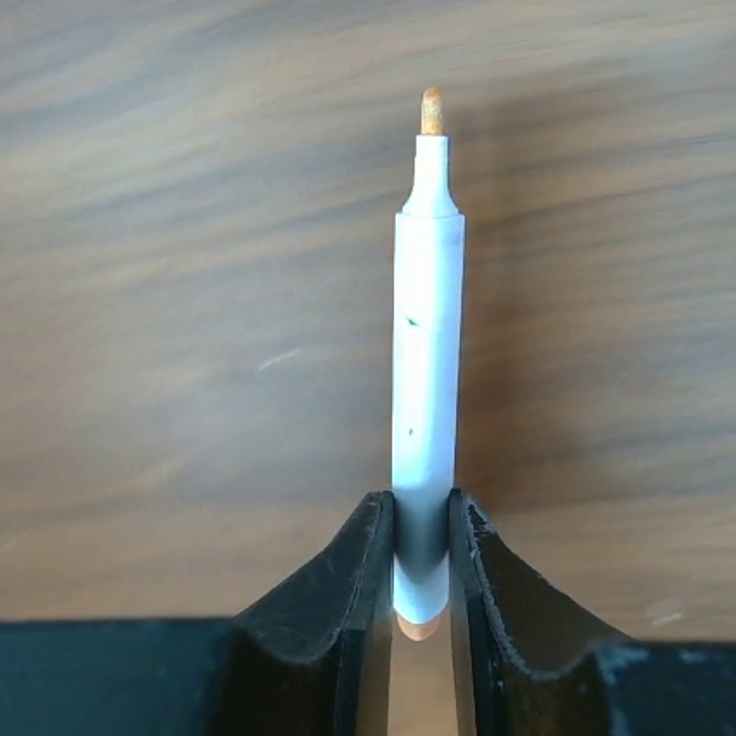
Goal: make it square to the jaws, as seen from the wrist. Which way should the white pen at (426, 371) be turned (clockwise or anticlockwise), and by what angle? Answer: Turn it anticlockwise by 2 degrees
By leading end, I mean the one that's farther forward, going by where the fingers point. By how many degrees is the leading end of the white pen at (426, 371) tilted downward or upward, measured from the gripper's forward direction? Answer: Up by 60 degrees
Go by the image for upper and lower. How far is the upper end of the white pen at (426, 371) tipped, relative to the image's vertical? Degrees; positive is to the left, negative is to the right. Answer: -2
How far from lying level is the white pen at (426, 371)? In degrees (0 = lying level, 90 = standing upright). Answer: 2 degrees
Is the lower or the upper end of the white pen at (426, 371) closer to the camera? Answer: Upper
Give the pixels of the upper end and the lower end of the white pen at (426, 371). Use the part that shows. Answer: (437, 89) and (417, 638)
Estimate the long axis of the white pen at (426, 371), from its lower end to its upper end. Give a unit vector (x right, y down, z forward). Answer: (0.01, -0.96, -0.27)
